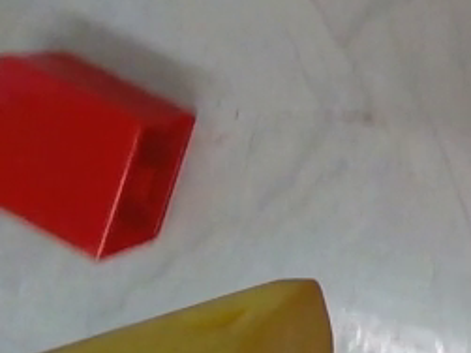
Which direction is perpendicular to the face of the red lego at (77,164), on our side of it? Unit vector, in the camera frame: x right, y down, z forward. (-0.60, 0.19, -0.78)
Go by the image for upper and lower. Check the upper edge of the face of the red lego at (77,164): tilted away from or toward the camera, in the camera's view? toward the camera
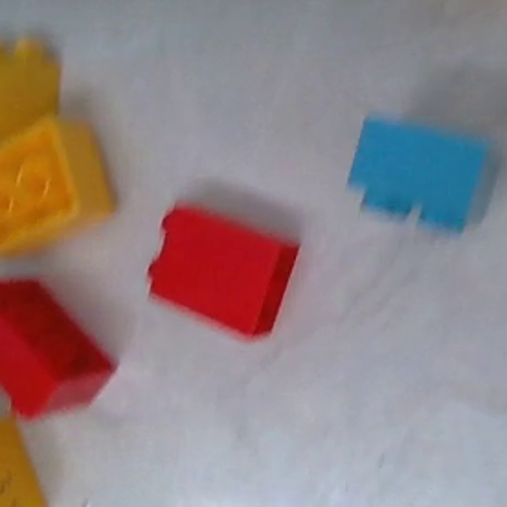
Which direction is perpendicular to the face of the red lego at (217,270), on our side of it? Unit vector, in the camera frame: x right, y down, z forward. (-0.42, 0.01, -0.91)
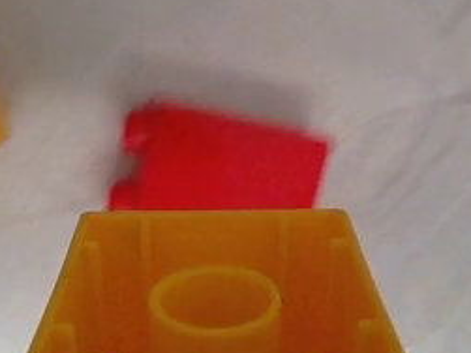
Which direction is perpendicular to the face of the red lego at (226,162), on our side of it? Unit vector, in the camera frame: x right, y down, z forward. (0.22, 0.21, -0.95)
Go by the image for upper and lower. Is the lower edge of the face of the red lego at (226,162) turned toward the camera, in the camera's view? no
